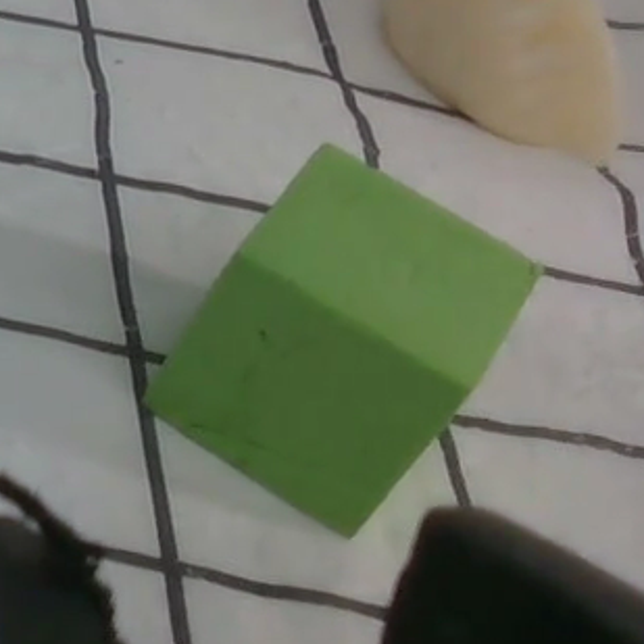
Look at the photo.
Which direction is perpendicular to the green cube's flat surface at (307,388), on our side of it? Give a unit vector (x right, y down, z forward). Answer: (-0.35, 0.51, -0.79)
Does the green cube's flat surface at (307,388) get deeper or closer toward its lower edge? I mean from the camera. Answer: deeper
